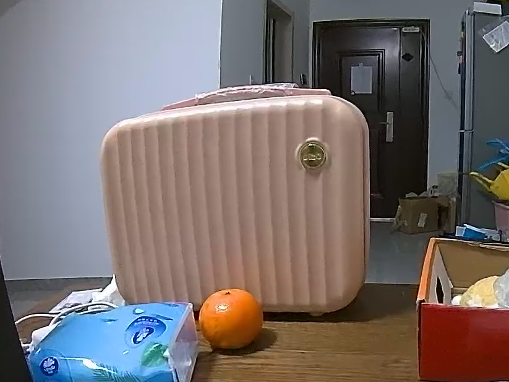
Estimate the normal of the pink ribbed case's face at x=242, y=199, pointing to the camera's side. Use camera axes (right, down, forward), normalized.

x=-0.29, y=0.13, z=-0.95

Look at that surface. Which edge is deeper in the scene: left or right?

the left edge

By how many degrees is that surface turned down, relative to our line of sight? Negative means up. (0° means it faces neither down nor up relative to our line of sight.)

9

